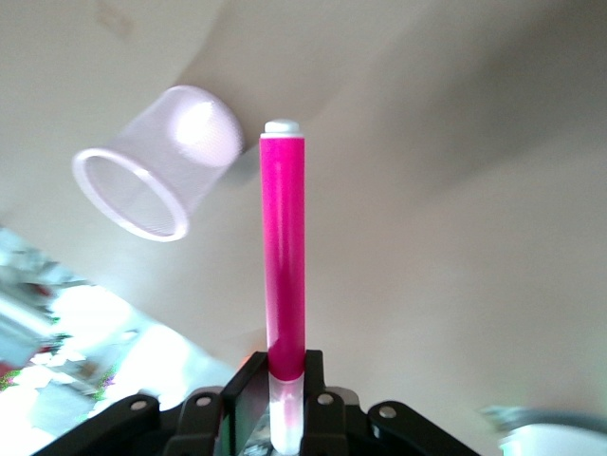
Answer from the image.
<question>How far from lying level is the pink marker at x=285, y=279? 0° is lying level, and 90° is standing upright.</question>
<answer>31°</answer>
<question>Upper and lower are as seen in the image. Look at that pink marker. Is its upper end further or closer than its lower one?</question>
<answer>Closer</answer>
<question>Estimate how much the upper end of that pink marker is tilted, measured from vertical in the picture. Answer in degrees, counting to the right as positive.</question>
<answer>-2</answer>
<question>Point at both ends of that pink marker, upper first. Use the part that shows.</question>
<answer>x=280, y=120 and x=290, y=455</answer>
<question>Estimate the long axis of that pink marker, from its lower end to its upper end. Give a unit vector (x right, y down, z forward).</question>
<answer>(-0.01, -0.96, -0.29)</answer>
